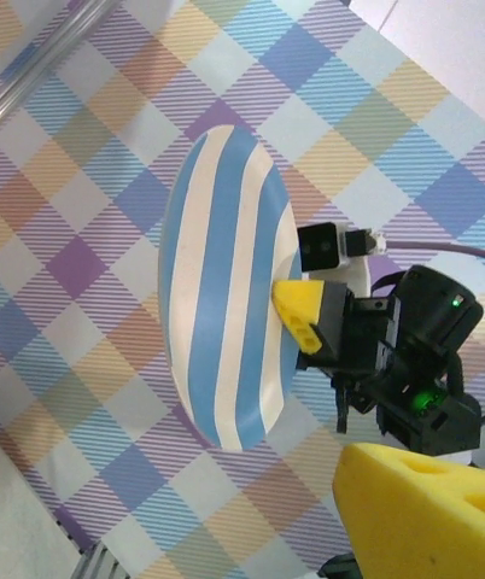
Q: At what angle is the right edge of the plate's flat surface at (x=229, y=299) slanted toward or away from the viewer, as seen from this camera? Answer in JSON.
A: {"direction": "away", "degrees": 61}
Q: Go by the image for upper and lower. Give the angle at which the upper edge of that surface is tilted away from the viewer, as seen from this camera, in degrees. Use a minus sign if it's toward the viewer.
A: 4
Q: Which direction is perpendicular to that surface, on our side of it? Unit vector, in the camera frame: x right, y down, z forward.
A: (0.89, -0.05, -0.46)
